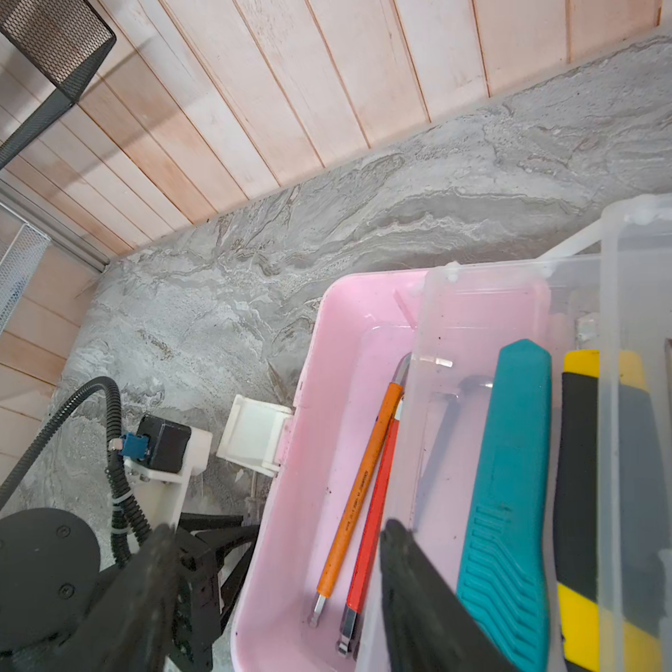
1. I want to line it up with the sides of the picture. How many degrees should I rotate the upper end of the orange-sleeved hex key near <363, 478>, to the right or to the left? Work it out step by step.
Ends: upper <407, 353>; lower <311, 626>
Result: Turn it 19 degrees left.
